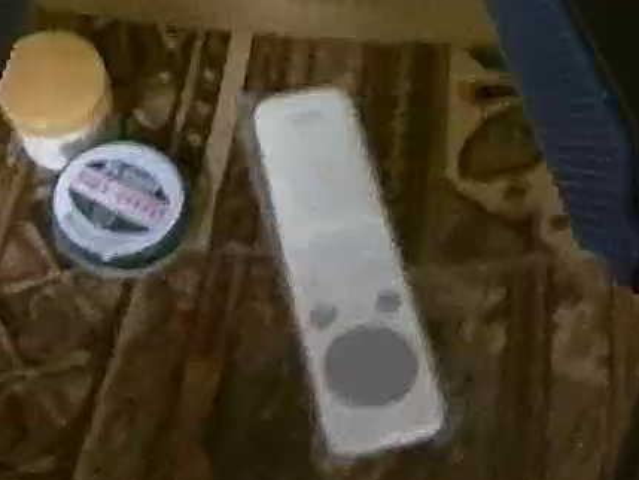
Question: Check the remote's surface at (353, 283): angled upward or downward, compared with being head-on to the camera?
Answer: Upward

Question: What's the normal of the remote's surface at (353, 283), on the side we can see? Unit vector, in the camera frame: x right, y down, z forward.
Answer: x=-0.03, y=-0.33, z=-0.94

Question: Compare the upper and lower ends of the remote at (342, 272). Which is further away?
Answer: The upper end

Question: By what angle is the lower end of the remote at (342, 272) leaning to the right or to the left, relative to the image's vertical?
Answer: 17° to the right

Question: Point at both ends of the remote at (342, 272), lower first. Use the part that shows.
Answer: (397, 448) and (289, 91)

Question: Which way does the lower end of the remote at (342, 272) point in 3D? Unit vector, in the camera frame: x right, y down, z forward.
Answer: x=0.25, y=0.91, z=-0.33

